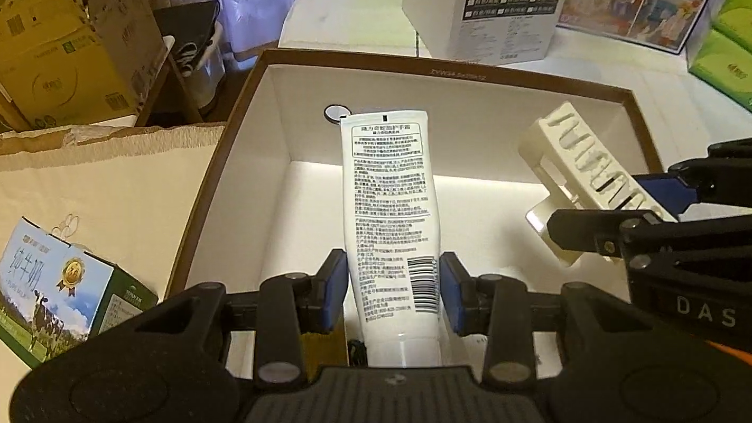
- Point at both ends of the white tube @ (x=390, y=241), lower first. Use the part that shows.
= (x=401, y=369) and (x=380, y=112)
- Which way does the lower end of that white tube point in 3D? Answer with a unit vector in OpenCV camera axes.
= [0.06, 0.91, -0.41]
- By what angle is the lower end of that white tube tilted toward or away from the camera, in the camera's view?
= toward the camera by 22 deg
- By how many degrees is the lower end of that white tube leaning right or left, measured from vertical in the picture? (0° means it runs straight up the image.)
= right by 5 deg
